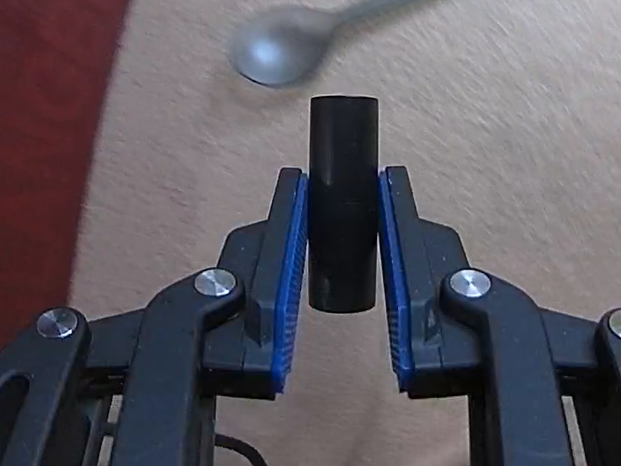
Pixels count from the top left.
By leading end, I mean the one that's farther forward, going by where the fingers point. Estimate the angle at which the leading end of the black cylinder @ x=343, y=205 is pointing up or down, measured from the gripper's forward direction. 66 degrees up
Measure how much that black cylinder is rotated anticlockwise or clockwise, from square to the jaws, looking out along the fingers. 0 degrees
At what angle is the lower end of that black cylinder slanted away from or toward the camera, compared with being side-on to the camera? 9 degrees away from the camera
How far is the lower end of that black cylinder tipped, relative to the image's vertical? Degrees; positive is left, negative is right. 0
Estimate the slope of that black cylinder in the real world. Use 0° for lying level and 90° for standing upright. 13 degrees
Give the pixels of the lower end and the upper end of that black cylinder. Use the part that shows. x=342, y=314 and x=343, y=95
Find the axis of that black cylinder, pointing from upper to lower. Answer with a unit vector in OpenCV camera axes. (0.00, 0.98, 0.20)
